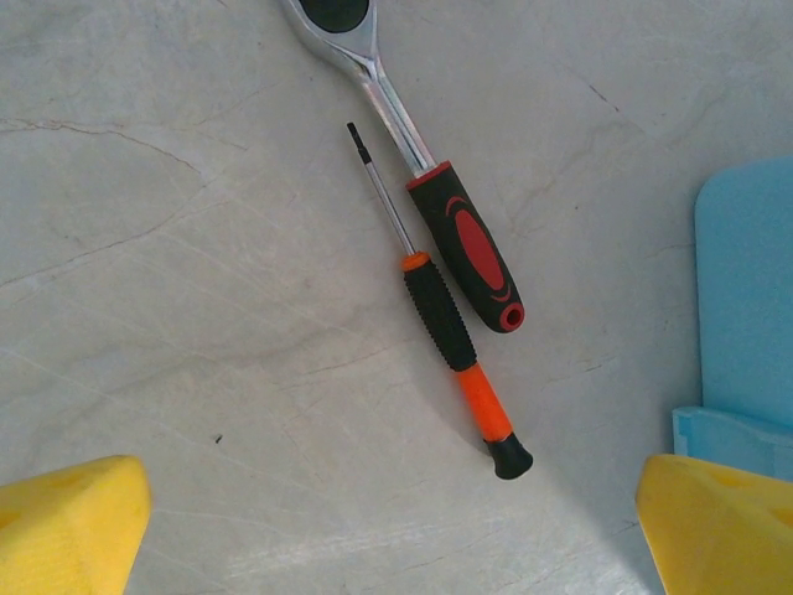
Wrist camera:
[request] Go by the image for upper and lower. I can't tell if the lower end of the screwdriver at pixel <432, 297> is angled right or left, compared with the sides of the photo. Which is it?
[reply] right
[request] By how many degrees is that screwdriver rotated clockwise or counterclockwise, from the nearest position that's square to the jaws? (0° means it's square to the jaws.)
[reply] counterclockwise by 26°
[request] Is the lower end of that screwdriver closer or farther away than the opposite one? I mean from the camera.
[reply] farther away
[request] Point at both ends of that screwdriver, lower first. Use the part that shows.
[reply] <517, 477> and <348, 123>
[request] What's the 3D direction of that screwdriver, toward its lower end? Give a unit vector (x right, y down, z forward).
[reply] x=0.43, y=0.89, z=0.14
